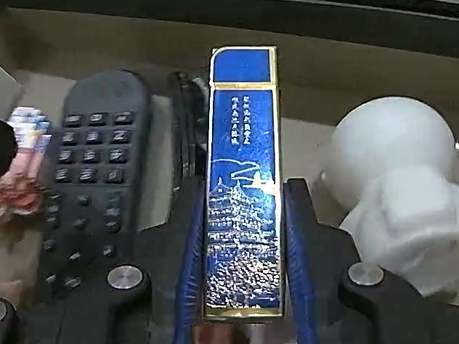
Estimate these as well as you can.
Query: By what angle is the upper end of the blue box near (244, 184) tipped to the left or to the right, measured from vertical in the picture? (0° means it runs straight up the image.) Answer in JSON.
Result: {"direction": "none", "degrees": 0}
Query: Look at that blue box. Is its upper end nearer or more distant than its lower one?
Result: more distant
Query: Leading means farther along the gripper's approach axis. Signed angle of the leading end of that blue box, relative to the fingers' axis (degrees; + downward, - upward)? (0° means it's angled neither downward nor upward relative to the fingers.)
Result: -45
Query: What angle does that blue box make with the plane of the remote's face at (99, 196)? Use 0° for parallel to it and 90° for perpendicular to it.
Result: 2 deg
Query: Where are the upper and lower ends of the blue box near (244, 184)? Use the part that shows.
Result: (244, 46) and (244, 321)
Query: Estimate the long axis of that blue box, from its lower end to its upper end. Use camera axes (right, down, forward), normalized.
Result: (0.01, -0.95, 0.31)
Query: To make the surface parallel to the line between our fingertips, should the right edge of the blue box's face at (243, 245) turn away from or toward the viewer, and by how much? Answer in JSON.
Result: {"turn": "away", "degrees": 2}
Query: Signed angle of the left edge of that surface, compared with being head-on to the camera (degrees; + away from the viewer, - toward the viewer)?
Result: 2
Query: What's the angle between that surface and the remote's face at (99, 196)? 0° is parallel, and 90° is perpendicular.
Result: 11 deg
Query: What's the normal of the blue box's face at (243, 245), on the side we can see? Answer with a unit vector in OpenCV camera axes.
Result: (-0.06, -0.27, -0.96)
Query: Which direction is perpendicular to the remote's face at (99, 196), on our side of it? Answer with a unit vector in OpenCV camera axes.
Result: (-0.23, -0.34, -0.91)
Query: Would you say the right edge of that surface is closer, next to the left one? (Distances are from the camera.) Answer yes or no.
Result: yes
